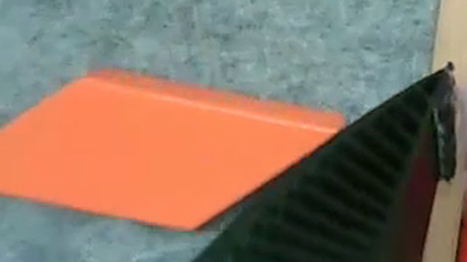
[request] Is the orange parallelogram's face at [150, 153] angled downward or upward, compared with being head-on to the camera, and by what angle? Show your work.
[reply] Normal (right, down, forward): (-0.31, 0.24, -0.92)
Result: Down by 17°.
